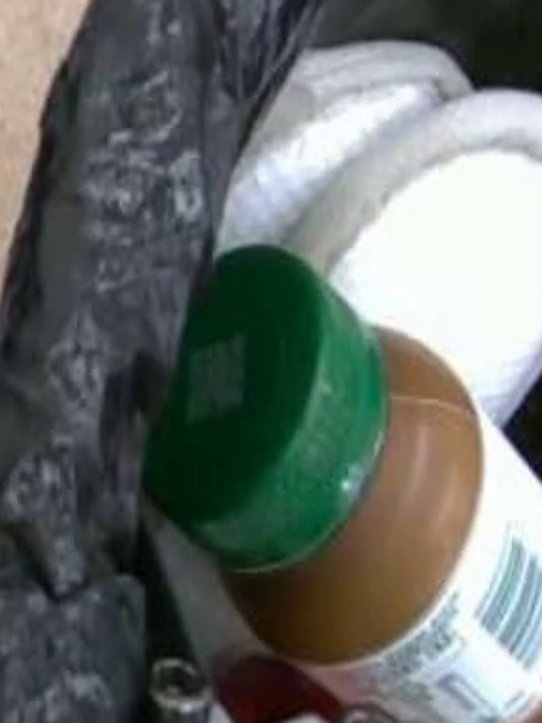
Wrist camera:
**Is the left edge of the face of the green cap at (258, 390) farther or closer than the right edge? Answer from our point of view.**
farther

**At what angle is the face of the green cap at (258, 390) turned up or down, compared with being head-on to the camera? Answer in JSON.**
{"direction": "up", "degrees": 18}

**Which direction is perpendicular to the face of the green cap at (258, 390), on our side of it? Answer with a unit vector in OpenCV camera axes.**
[-0.42, -0.30, -0.86]

